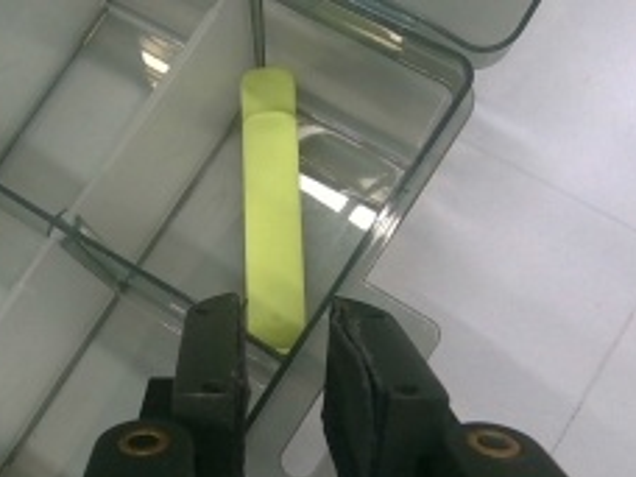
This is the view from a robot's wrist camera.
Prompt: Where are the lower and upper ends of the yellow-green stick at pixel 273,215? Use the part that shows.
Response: 278,350 and 268,69

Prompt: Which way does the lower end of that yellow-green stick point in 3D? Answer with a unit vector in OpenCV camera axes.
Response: [0.06, 0.95, -0.30]

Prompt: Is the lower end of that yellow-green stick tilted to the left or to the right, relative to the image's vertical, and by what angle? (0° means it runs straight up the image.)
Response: 2 deg to the right

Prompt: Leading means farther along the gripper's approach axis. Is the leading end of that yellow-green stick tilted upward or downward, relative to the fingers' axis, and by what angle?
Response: 63 deg upward

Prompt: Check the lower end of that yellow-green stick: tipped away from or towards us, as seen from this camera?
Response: Towards us

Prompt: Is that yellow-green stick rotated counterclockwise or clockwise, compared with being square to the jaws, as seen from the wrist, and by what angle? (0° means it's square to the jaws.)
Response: 2 deg counterclockwise

